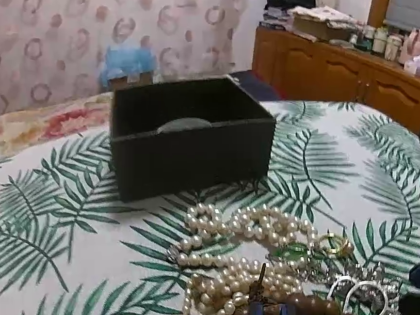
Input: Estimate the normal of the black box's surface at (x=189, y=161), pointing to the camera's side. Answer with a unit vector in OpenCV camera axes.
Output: [0.28, 0.51, -0.81]
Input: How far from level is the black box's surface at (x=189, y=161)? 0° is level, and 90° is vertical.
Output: 89°
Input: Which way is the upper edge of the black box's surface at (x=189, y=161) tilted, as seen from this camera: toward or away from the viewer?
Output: toward
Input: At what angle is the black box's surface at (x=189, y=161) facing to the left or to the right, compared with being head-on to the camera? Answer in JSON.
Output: {"direction": "right", "degrees": 16}
